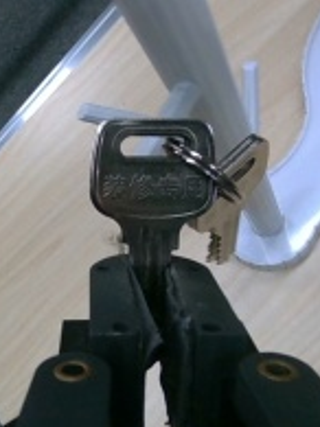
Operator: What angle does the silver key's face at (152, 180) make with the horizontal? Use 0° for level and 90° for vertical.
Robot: 26°
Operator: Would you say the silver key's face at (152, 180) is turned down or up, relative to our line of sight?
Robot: up
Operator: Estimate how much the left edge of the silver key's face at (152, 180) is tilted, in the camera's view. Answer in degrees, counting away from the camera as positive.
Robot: -4
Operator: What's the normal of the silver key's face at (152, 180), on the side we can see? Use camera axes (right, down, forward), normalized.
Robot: (0.08, -0.13, -0.99)
